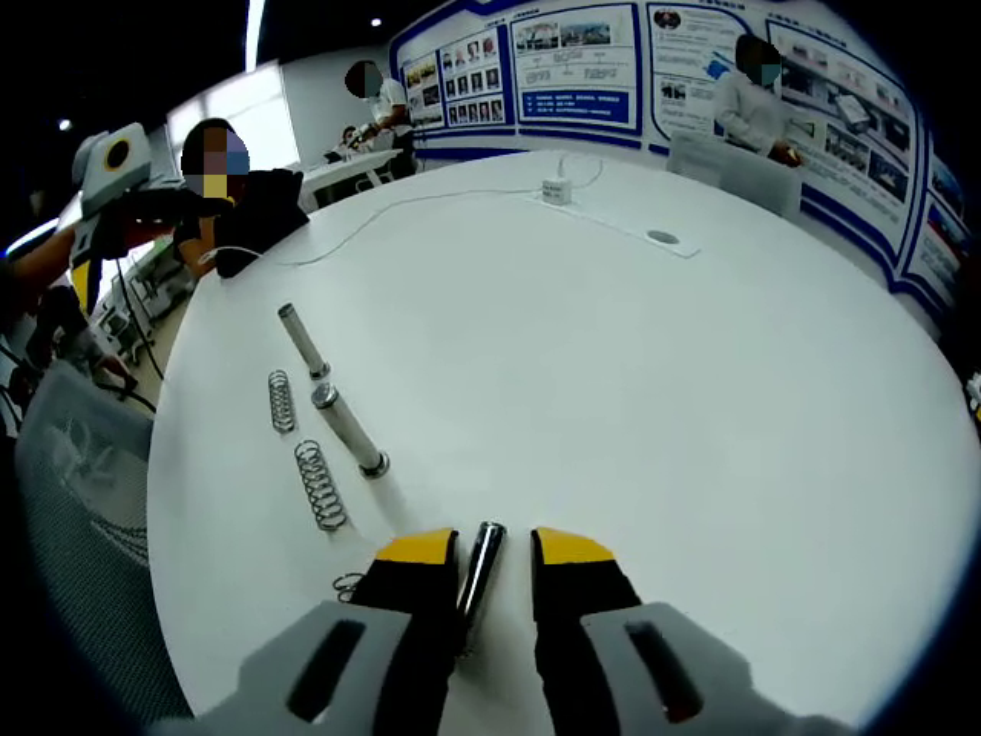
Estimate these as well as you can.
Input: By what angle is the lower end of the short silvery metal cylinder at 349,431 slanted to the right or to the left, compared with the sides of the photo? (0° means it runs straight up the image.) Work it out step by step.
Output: Ends: lower 383,474; upper 318,386
Result: right by 36 degrees
